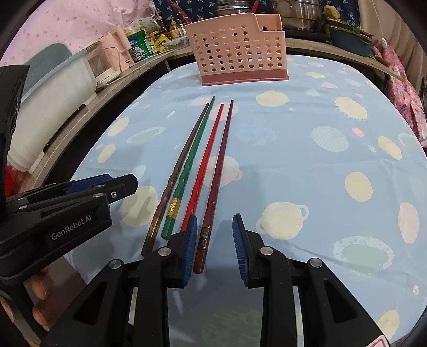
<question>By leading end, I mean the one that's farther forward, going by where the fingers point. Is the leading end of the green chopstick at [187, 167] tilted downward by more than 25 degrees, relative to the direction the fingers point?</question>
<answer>no</answer>
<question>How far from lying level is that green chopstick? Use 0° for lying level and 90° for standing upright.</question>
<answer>1 degree</answer>
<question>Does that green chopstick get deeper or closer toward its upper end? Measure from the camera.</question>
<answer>deeper</answer>
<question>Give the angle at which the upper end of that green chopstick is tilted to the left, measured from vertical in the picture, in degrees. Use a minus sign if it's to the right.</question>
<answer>-19</answer>
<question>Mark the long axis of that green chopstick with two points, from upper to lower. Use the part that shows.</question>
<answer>[214, 96] and [164, 239]</answer>
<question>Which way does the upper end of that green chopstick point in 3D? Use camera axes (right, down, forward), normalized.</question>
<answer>[0.18, -0.80, 0.58]</answer>
